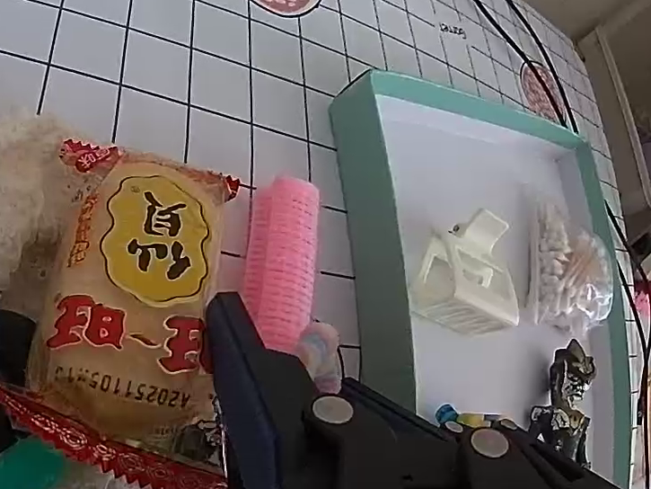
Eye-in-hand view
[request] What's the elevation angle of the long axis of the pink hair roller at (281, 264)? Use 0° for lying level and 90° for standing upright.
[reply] 4°
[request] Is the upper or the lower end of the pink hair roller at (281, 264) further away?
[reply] the upper end
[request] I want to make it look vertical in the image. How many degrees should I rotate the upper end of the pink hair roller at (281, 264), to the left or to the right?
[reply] turn it 3° to the left
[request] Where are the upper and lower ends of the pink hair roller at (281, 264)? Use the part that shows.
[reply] (283, 176) and (275, 351)
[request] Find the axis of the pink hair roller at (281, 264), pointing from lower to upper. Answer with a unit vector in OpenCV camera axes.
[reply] [-0.01, -0.92, 0.39]
